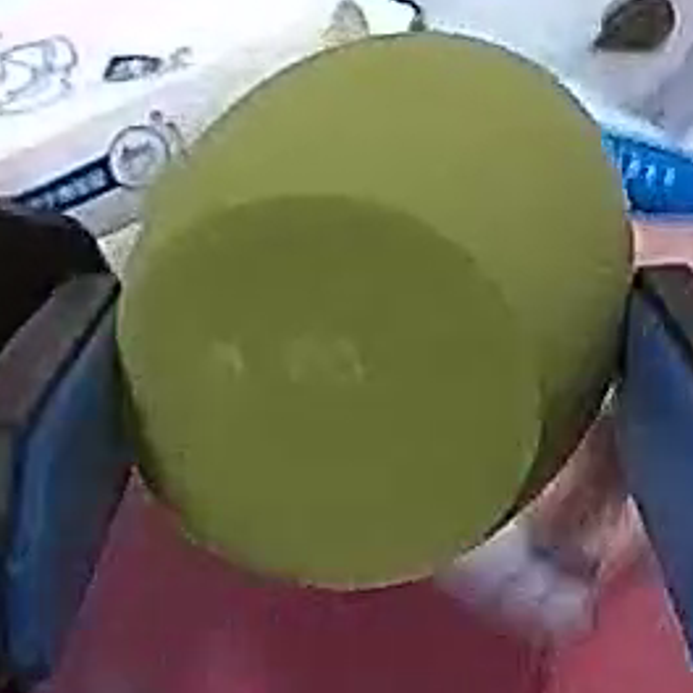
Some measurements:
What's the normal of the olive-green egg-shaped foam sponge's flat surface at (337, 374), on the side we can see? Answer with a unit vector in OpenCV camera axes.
x=-0.16, y=0.32, z=-0.93
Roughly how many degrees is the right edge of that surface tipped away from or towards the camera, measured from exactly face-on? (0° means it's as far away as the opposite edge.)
10° towards
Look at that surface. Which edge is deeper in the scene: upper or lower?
lower
